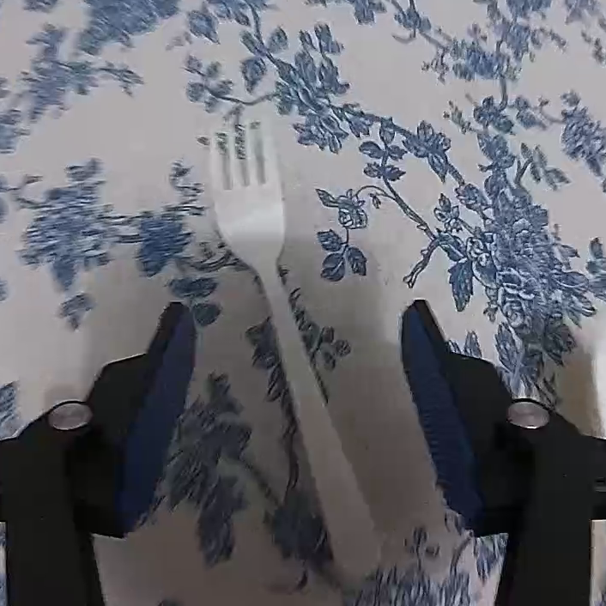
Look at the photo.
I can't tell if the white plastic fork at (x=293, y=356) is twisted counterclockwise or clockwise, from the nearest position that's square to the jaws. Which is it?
CCW
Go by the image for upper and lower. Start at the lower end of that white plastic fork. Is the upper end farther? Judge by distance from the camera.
Yep
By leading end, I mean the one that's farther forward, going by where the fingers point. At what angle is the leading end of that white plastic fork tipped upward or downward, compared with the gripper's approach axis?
Up by 47 degrees
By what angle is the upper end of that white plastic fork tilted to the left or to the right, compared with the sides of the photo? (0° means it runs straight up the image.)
Left by 17 degrees
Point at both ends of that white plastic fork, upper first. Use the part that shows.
(x=228, y=126) and (x=366, y=580)
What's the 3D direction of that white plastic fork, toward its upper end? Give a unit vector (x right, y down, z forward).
[-0.29, -0.93, 0.24]
